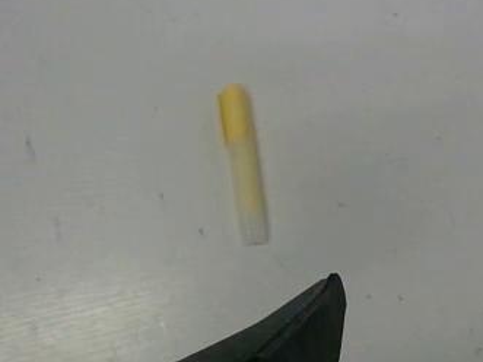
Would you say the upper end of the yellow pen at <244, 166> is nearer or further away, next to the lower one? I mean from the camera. further away
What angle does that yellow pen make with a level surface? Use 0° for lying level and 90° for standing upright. 7°
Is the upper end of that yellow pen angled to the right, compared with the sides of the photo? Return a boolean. false
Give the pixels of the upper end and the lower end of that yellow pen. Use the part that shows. <231, 85> and <257, 244>
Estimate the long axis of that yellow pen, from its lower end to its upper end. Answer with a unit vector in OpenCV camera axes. x=-0.14, y=-0.98, z=0.15
